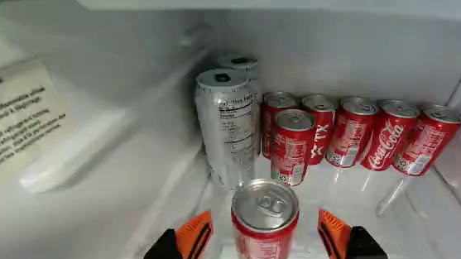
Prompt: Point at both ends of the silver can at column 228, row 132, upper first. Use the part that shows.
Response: column 221, row 69 and column 234, row 188

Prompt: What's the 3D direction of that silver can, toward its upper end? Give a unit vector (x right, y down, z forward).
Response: x=-0.08, y=-0.88, z=-0.46

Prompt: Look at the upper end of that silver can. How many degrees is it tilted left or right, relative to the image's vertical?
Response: Left by 6 deg

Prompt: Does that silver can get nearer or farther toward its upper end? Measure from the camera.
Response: Nearer

